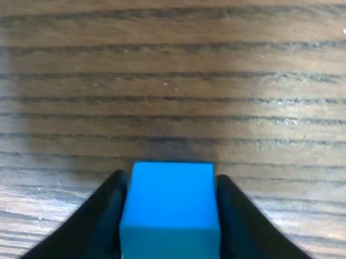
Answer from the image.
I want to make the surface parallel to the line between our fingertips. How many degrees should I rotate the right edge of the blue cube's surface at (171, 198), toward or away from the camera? Turn it toward the camera by 1 deg
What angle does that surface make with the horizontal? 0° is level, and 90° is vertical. 88 deg
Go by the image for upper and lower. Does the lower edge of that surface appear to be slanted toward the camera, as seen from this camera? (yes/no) Yes
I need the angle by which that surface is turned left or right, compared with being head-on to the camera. Right by 3 deg
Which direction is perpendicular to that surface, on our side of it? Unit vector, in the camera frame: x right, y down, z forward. (0.04, -0.85, -0.53)
